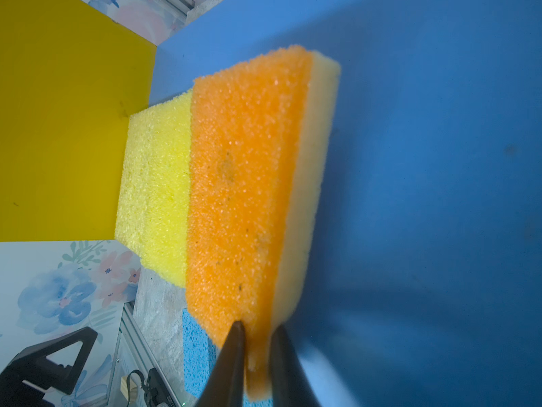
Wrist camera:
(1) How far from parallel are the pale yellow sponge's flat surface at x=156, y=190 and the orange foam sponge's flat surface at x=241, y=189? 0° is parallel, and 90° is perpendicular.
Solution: 5 degrees.
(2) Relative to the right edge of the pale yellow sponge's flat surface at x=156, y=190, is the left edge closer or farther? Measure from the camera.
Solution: Farther.
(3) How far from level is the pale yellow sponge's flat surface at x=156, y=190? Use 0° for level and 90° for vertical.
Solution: 1 degree.
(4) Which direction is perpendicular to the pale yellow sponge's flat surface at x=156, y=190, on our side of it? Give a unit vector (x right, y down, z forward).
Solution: [-0.66, -0.06, -0.75]
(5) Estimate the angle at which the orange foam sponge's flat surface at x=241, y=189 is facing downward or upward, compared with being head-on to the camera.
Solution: 3 degrees upward.
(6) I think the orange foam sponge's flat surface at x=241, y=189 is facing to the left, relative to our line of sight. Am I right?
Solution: Yep.
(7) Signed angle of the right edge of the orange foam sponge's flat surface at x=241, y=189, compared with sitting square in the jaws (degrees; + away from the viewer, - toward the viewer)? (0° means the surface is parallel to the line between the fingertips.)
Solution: -49
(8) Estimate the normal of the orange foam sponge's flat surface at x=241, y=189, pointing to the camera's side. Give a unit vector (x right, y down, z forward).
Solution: [-0.70, 0.00, -0.71]
